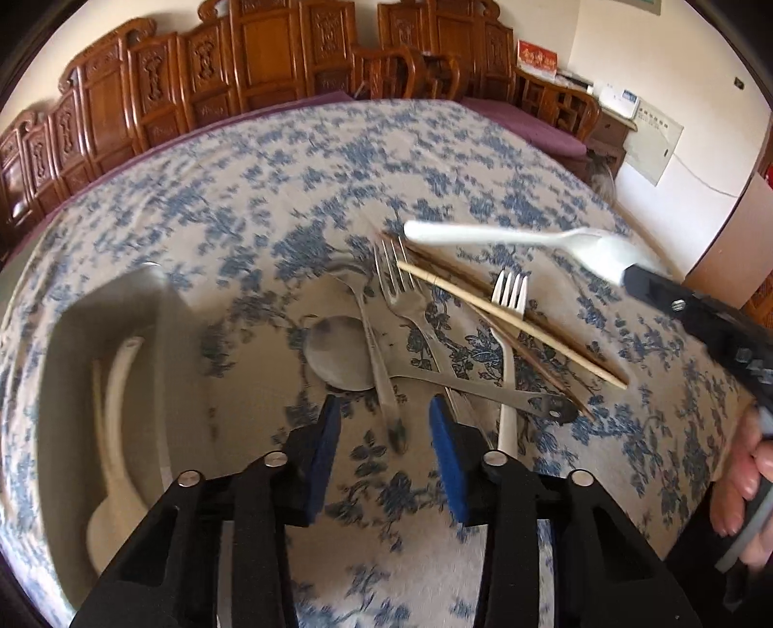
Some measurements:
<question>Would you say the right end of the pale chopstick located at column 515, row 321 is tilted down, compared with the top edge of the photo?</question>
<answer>Yes</answer>
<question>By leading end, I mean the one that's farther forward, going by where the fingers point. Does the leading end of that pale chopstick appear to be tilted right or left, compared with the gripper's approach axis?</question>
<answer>Left</answer>
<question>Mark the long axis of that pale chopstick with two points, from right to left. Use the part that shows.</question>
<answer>column 626, row 388 and column 397, row 262</answer>
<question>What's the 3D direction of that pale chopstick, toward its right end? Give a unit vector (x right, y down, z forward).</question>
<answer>[0.88, 0.45, -0.19]</answer>
